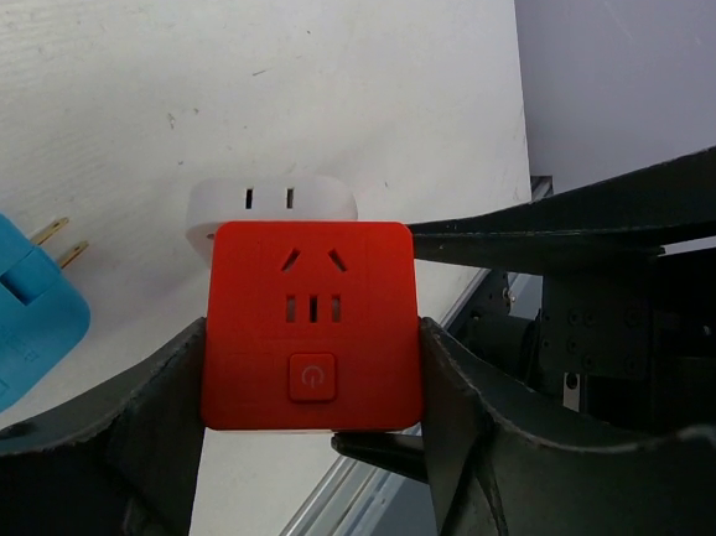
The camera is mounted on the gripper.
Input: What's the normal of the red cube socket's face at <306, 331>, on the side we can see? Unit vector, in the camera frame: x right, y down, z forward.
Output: [0.08, -0.33, -0.94]
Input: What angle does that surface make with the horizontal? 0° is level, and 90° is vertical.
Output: 54°
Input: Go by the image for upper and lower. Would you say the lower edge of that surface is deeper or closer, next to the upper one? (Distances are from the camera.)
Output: Closer
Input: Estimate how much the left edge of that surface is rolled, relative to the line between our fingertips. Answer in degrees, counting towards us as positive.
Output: 2
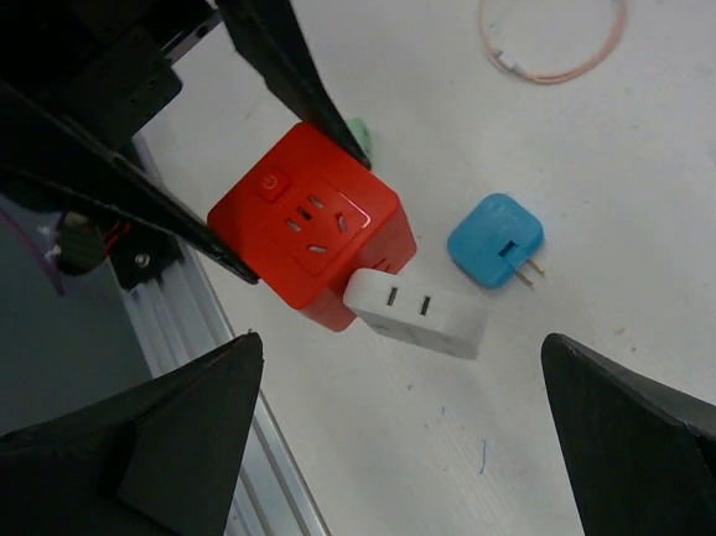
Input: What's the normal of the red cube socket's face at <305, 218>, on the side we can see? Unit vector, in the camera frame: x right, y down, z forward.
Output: [-0.22, -0.28, -0.94]
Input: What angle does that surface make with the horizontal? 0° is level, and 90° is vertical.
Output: 9°
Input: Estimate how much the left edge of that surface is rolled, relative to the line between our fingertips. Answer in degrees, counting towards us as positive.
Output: -7
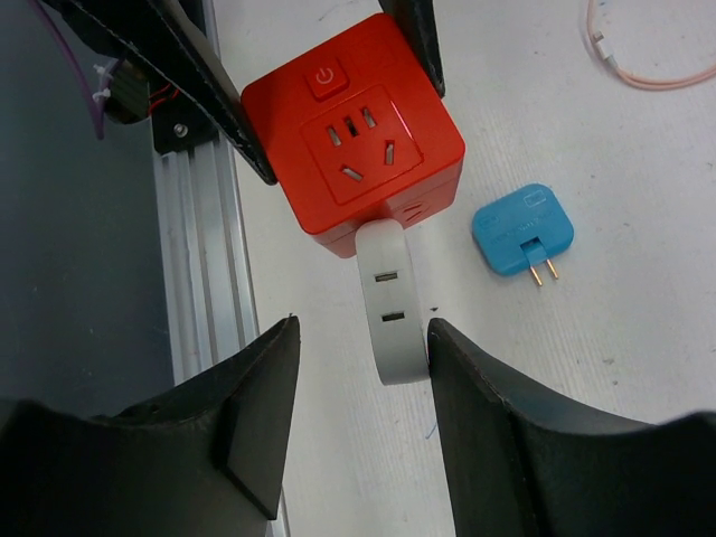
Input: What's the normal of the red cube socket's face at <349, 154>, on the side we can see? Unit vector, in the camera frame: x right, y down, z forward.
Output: [-0.15, -0.12, -0.98]
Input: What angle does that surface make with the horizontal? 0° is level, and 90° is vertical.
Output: 9°
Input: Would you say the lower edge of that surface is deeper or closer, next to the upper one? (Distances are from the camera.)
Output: Closer
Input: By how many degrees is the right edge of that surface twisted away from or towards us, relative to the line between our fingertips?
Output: 7° towards
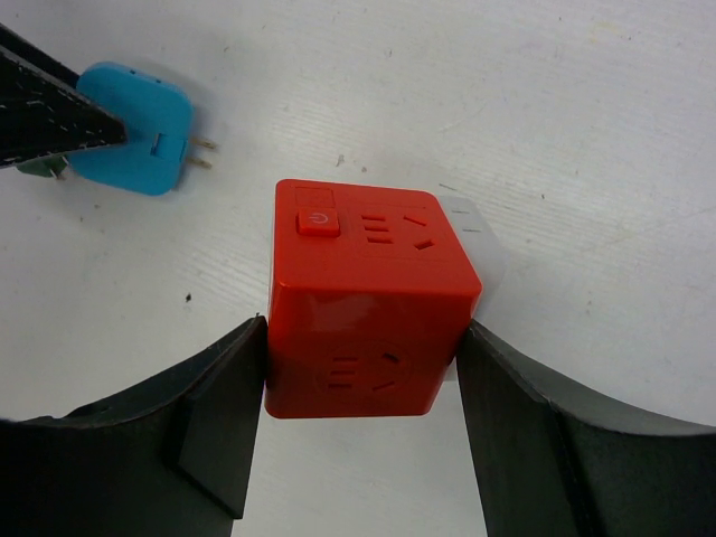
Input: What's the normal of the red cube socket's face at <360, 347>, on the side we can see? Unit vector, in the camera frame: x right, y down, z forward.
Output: [0.12, 0.58, -0.81]
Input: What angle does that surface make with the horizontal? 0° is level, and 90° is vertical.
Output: 39°
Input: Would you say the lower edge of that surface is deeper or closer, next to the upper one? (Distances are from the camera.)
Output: Deeper
